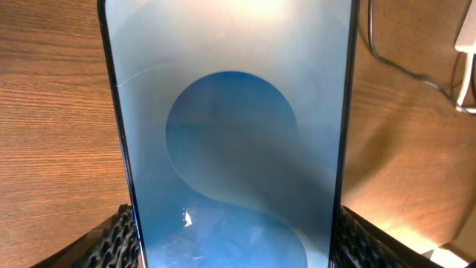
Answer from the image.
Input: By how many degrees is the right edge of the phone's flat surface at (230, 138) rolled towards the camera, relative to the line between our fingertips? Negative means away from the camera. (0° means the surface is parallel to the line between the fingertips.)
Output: 0
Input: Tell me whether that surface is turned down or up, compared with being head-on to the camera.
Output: down
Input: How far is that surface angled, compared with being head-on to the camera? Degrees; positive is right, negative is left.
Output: -2
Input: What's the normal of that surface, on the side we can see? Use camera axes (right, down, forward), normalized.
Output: x=0.00, y=0.27, z=-0.96
